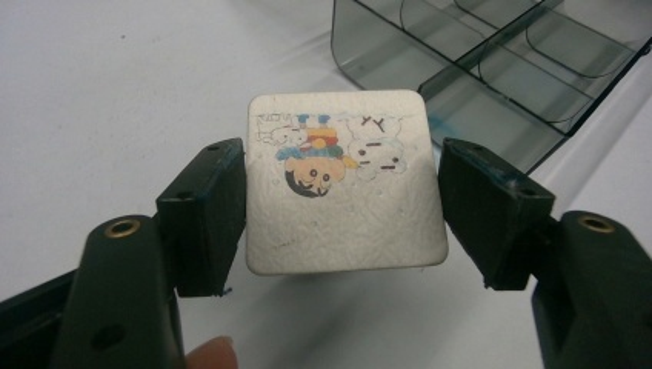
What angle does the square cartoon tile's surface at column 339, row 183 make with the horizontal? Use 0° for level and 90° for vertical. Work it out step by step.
Normal (right, down, forward): [0.01, -0.36, -0.93]
Up: [0.08, -0.53, -0.84]
Result: 12 degrees
